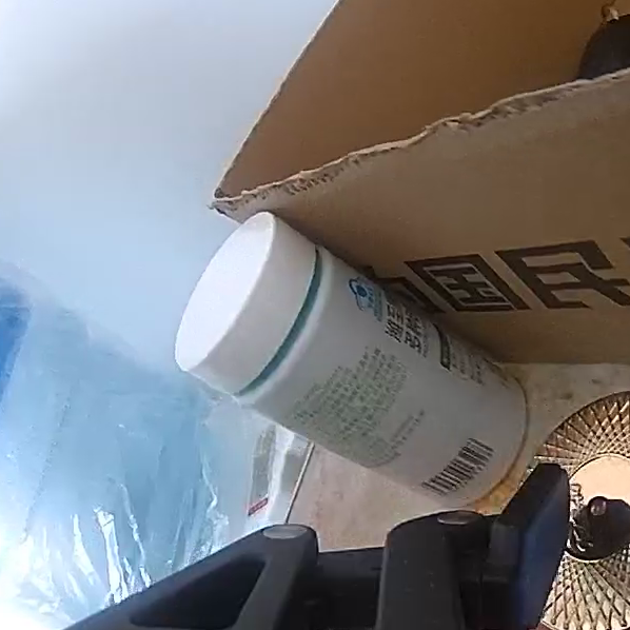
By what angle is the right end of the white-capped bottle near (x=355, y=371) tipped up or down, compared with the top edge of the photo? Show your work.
Ends: right (x=512, y=463); left (x=203, y=273)
Result: down by 32°
